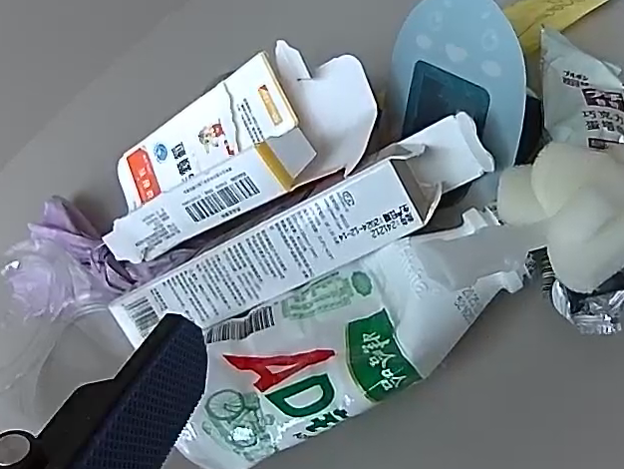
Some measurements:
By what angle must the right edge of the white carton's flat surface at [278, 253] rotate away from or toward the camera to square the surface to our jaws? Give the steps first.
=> Normal (right, down, forward): (-0.26, 0.27, -0.93)
Line between the fingertips: (0.97, 0.02, -0.23)
Result: turn it 2° away from the camera
